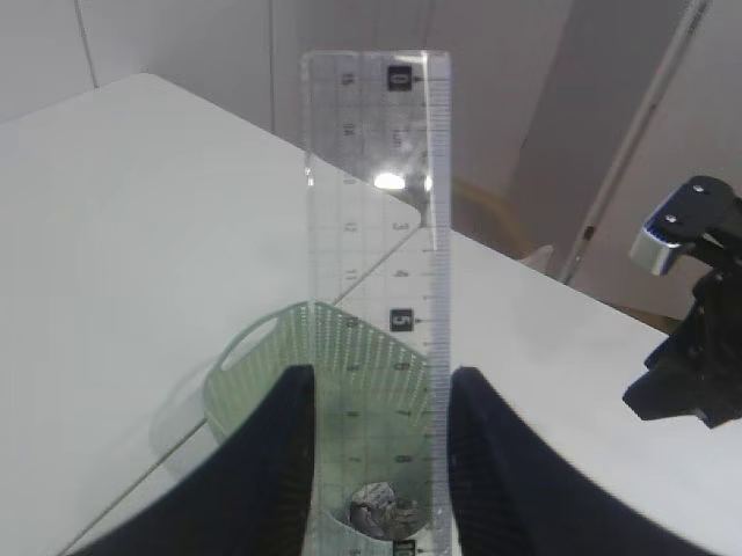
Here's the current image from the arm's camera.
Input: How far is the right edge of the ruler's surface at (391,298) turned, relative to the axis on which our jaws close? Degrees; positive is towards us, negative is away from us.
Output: -3
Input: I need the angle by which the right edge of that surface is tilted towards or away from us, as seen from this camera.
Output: 5 degrees away from us
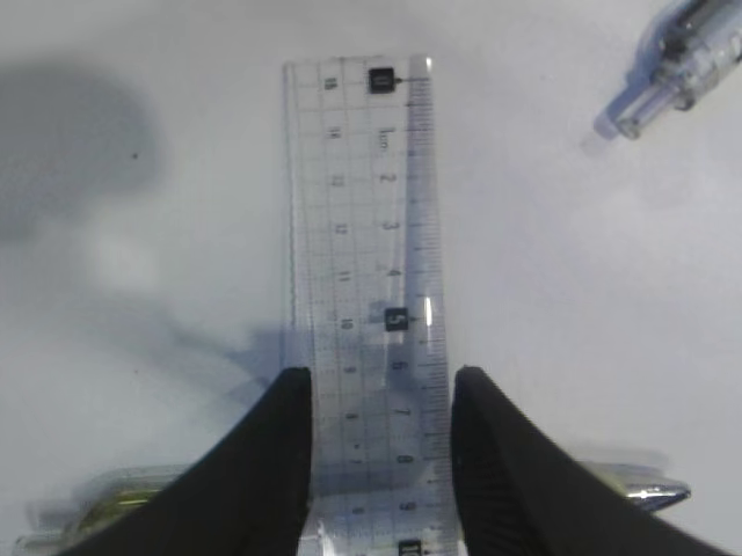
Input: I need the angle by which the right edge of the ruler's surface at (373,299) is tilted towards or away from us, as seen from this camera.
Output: 3 degrees away from us
